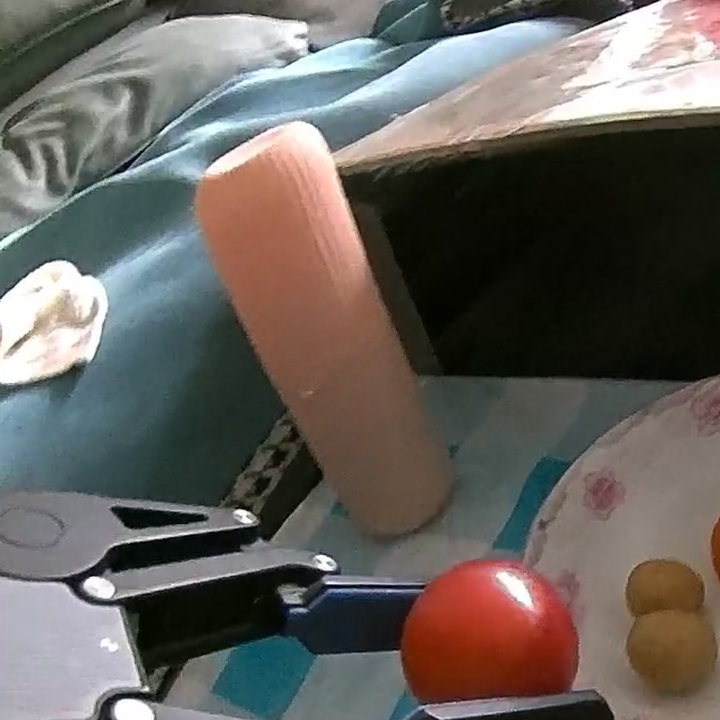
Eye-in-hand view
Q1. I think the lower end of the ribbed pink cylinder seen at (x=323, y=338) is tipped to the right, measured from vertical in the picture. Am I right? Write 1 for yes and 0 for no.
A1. 1

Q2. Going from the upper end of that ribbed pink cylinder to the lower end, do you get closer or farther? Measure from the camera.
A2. Farther.

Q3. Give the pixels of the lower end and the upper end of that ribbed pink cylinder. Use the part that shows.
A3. (x=416, y=531) and (x=251, y=139)

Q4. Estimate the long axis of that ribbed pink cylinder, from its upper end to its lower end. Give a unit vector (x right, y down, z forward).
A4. (0.39, 0.82, 0.42)

